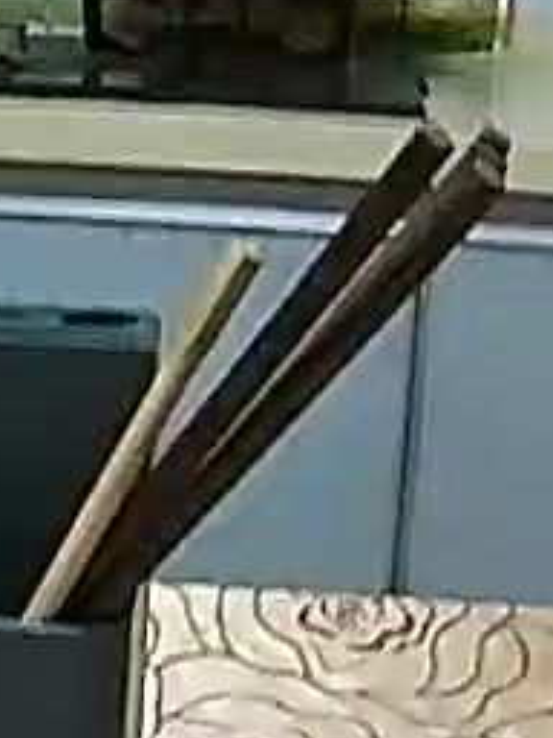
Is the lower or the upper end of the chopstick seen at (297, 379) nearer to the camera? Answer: the upper end
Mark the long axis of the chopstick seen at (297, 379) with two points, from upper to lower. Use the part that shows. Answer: (511, 144) and (79, 612)
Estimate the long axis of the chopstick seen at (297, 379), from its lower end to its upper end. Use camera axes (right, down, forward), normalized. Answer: (0.60, -0.65, -0.46)
